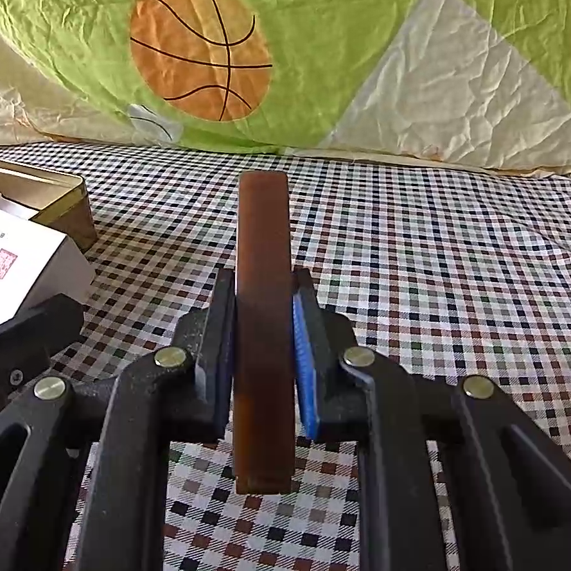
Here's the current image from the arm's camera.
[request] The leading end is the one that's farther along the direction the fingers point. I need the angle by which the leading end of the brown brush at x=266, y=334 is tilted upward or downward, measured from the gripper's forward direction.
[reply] 43 degrees up
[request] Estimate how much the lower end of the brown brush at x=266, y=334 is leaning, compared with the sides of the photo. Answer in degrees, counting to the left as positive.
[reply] 0
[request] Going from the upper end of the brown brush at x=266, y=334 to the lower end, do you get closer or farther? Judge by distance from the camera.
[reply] closer
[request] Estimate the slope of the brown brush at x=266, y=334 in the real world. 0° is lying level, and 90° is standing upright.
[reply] 32 degrees
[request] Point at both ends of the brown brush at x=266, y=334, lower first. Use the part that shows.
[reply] x=266, y=494 and x=266, y=171
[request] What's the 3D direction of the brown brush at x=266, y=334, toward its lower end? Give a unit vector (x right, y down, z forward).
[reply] x=0.02, y=0.96, z=-0.28
